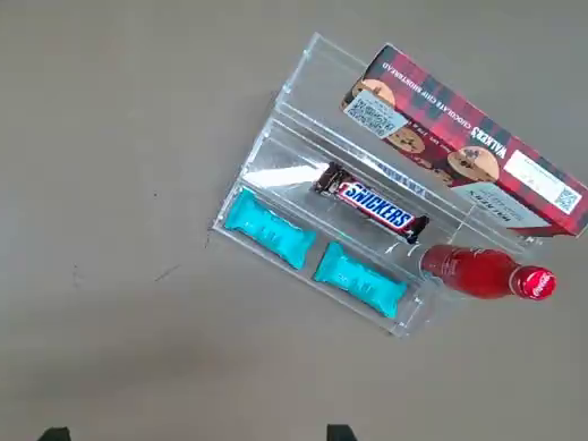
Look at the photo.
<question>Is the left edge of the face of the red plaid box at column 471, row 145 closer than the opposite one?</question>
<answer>yes</answer>
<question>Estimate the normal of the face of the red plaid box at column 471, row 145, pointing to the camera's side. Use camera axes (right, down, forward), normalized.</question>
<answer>x=0.13, y=-0.04, z=-0.99</answer>
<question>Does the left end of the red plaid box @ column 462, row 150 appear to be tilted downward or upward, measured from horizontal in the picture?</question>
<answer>upward</answer>
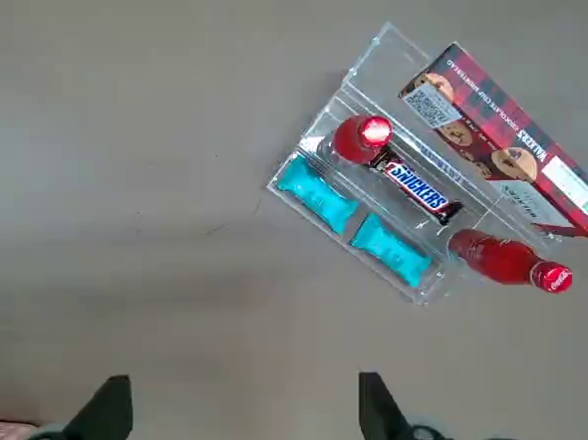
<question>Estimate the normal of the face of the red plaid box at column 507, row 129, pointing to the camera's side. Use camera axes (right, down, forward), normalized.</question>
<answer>x=0.04, y=0.07, z=-1.00</answer>
